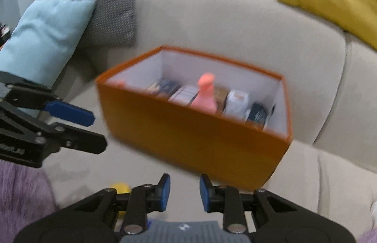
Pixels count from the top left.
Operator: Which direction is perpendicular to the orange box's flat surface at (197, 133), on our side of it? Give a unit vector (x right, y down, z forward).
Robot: (-0.42, 0.57, -0.71)
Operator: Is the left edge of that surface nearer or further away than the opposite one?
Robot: further away
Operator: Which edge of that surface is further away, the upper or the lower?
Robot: lower
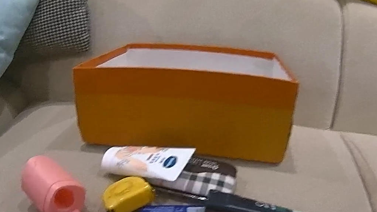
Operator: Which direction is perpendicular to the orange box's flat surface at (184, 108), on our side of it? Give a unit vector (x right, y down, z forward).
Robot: (-0.16, 0.35, -0.92)
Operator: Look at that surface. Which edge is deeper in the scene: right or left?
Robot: left
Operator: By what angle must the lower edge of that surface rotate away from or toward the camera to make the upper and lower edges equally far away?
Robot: turn it 21 degrees toward the camera
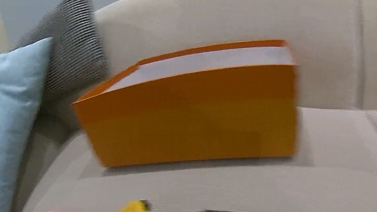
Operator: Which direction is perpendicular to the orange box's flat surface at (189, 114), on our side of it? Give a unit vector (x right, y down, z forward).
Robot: (-0.28, 0.38, -0.88)
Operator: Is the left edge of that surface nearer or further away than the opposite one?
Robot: further away
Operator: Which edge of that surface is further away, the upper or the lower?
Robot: lower
